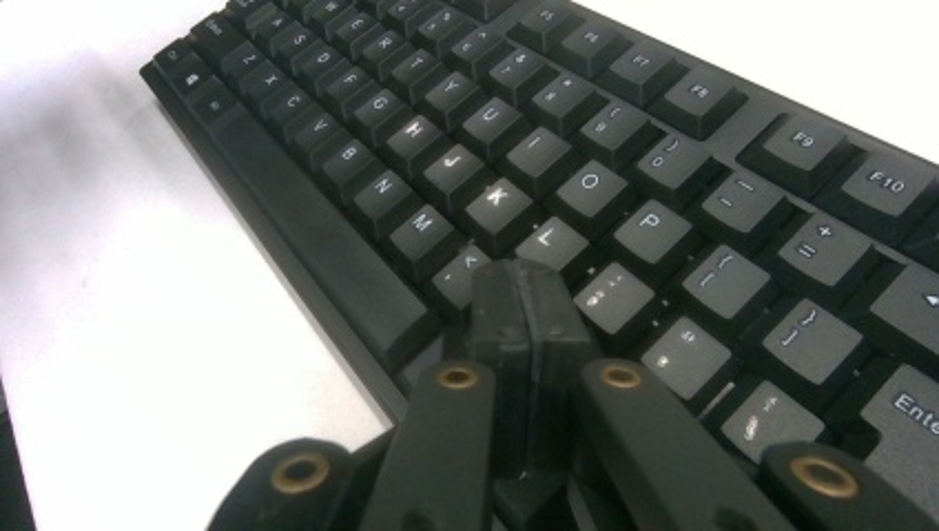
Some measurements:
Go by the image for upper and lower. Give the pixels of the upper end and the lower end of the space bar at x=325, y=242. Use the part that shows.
x=223, y=118 and x=415, y=352
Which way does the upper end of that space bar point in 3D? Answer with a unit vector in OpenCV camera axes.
[-0.63, -0.60, 0.50]
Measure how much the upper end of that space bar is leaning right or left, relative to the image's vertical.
39° left
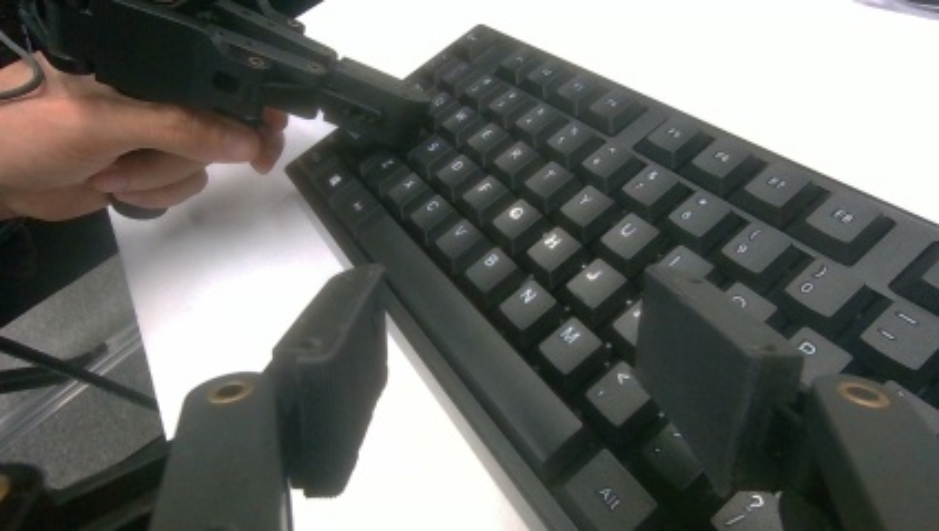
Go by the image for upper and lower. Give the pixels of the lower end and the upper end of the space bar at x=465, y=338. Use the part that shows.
x=569, y=459 and x=369, y=224
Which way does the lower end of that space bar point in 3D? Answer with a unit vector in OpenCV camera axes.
[0.56, 0.56, -0.62]
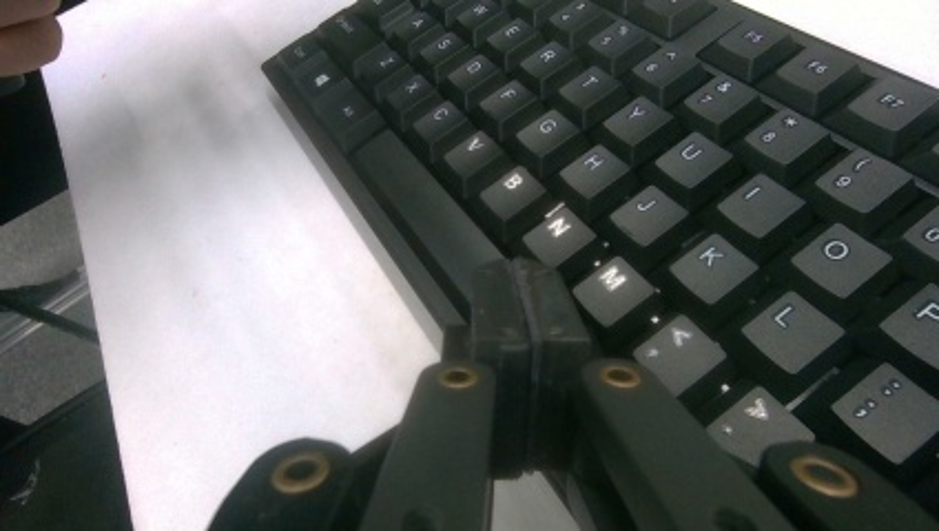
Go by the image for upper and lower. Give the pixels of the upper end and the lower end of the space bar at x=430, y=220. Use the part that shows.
x=369, y=140 and x=488, y=297
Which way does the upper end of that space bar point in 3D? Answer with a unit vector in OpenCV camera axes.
[-0.52, -0.68, 0.53]
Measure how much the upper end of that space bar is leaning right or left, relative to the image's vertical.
37° left
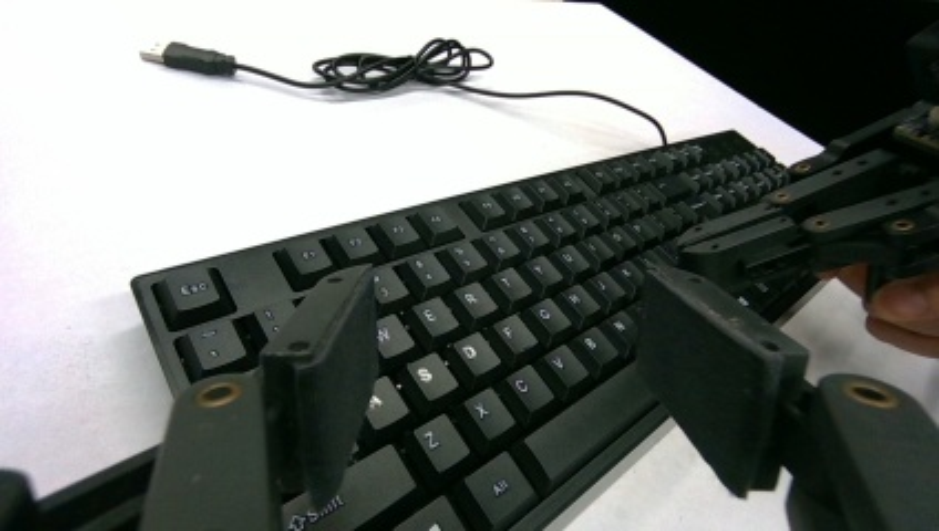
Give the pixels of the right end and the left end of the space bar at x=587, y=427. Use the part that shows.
x=647, y=380 and x=527, y=473
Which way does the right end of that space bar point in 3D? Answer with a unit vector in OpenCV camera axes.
[0.76, -0.28, 0.59]
